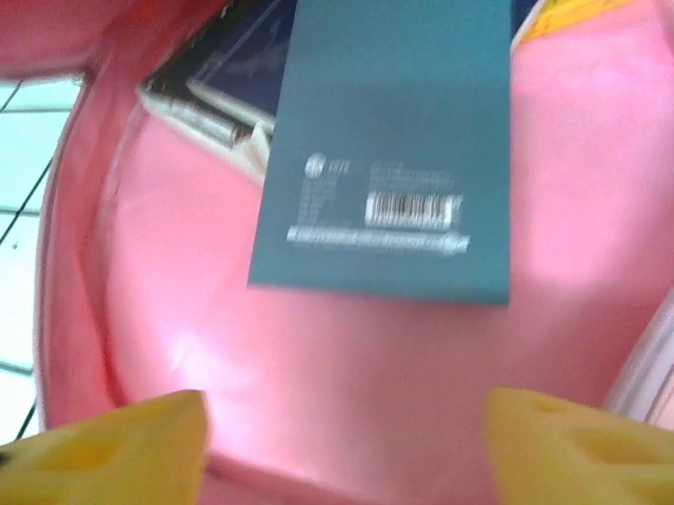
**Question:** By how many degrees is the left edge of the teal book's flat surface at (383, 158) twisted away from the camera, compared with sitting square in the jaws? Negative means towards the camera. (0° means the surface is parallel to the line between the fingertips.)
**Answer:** 10

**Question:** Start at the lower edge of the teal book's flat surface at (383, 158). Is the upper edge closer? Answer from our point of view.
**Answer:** nope

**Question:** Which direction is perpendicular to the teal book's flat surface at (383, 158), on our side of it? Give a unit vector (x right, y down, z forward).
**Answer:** (-0.19, -0.30, -0.93)

